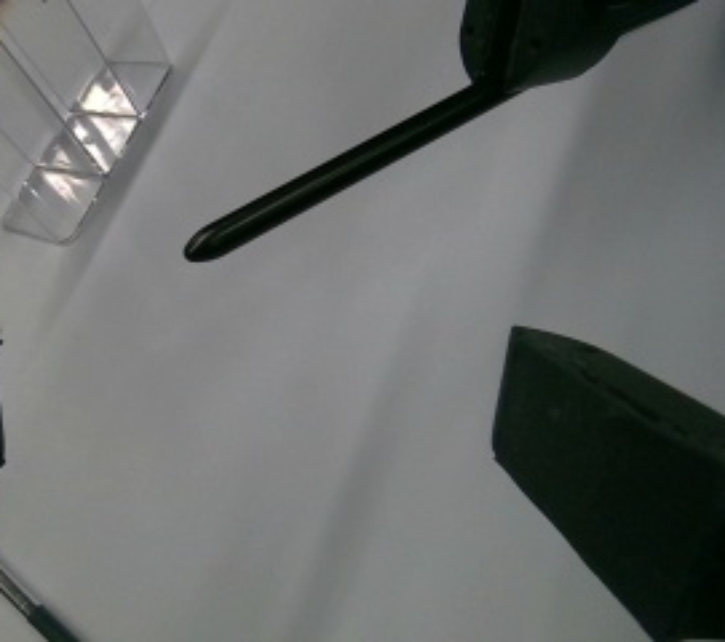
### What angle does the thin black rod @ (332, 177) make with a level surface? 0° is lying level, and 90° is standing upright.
13 deg

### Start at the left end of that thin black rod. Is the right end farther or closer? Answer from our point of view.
farther

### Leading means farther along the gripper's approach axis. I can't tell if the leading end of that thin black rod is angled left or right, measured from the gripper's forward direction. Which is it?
right

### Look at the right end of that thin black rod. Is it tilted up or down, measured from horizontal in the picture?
up

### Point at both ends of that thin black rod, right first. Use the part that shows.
(506, 82) and (186, 256)

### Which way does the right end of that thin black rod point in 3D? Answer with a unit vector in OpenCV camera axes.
[0.80, -0.49, 0.36]

